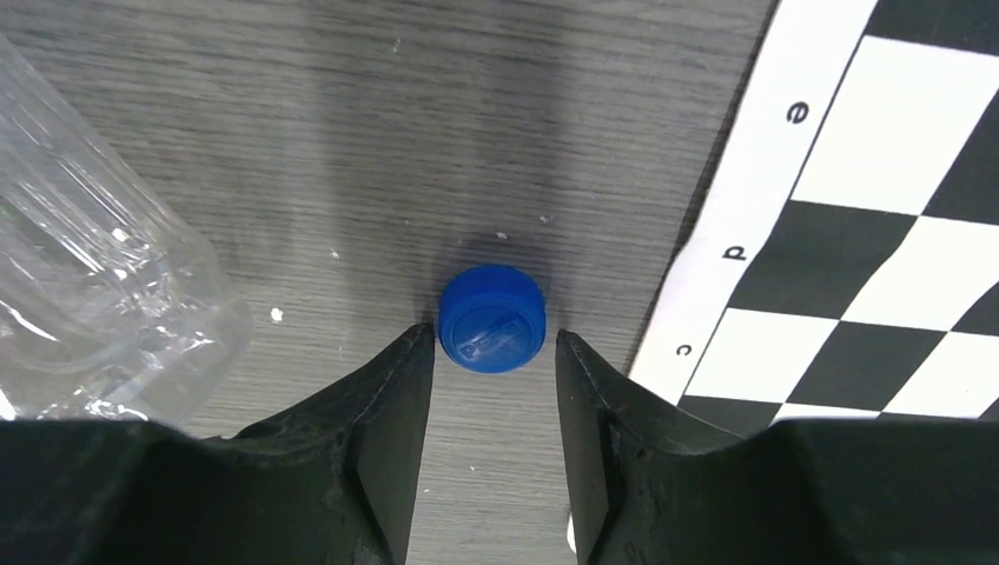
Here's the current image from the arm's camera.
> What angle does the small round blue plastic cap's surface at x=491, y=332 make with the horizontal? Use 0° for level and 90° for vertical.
9 degrees
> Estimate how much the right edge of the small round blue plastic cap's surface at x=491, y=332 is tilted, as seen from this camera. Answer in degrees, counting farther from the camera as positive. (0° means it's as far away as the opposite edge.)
2
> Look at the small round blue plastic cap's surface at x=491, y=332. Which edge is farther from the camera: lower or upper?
lower
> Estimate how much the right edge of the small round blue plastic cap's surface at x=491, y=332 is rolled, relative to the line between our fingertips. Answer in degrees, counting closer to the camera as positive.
-3
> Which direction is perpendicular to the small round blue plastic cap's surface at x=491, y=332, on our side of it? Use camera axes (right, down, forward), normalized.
[0.05, 0.44, -0.90]
